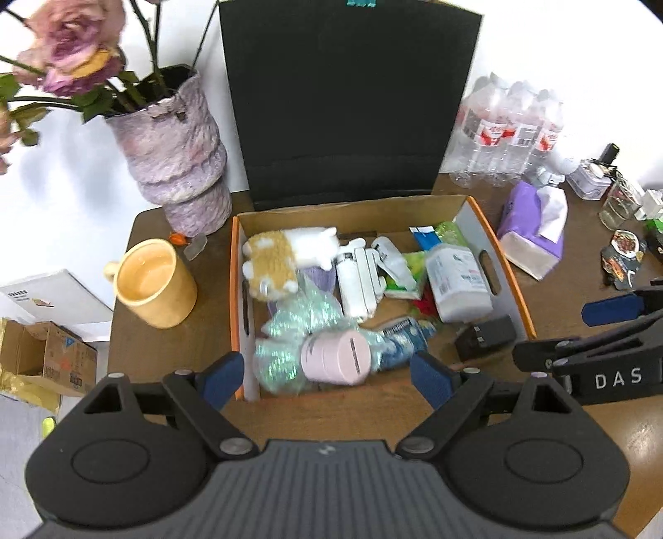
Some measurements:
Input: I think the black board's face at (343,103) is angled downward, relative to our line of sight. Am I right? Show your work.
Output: Normal (right, down, forward): (0.11, 0.84, -0.54)
Result: Yes
